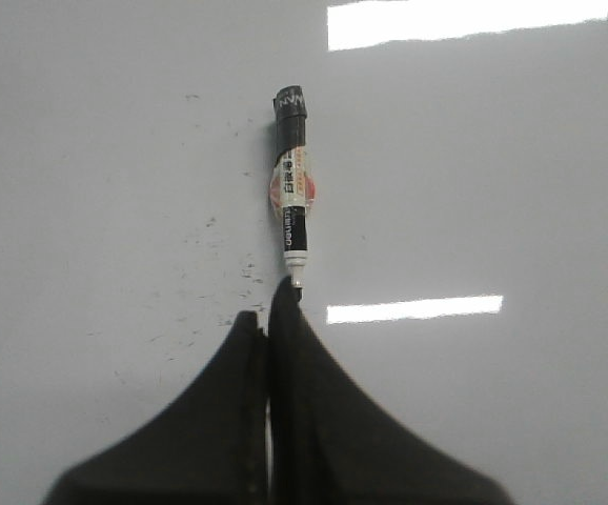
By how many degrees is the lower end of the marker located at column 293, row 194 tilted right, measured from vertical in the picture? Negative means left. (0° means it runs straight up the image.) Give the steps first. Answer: Ends: lower column 297, row 299; upper column 289, row 86
Result: 2
